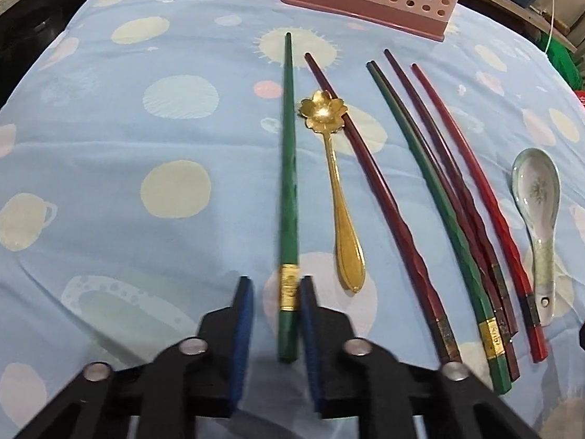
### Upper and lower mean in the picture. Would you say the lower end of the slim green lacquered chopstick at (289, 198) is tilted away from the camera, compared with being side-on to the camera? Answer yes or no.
No

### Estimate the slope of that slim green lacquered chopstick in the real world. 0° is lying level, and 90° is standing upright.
1 degree

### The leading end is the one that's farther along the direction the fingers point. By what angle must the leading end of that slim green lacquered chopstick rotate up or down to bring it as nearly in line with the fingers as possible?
Turn it down by 41 degrees

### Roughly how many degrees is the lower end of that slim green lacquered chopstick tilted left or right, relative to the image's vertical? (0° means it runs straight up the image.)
0 degrees

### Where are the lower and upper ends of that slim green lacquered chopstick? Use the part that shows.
(287, 363) and (287, 32)

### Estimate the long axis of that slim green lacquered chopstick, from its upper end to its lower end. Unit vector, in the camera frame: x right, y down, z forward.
(0.00, 0.86, -0.51)

